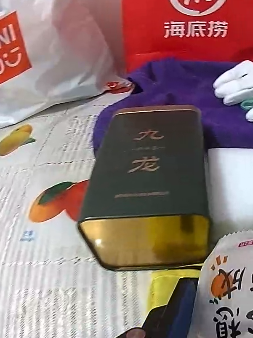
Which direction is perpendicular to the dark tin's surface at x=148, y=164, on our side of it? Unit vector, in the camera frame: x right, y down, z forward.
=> (-0.19, -0.74, -0.65)
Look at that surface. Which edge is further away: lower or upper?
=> The upper edge
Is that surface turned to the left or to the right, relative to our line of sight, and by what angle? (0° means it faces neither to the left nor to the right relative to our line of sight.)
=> 11 degrees to the left
